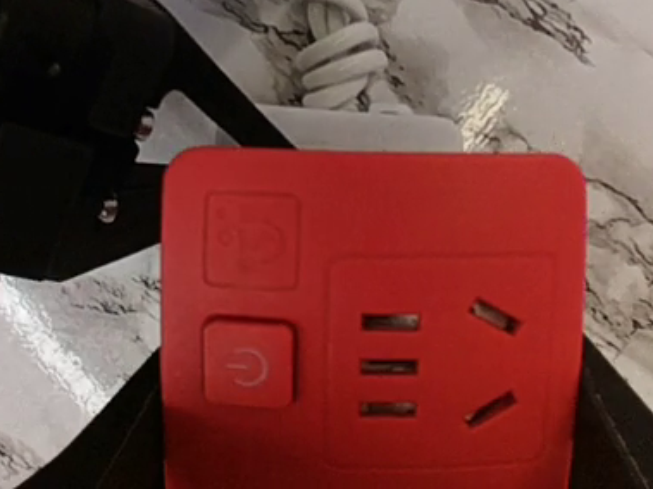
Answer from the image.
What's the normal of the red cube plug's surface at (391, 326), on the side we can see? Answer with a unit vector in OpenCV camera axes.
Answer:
[-0.03, 0.11, -0.99]
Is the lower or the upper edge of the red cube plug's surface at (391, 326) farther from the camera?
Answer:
lower
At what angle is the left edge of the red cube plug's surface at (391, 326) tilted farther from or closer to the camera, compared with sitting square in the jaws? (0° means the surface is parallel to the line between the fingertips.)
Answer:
0 degrees
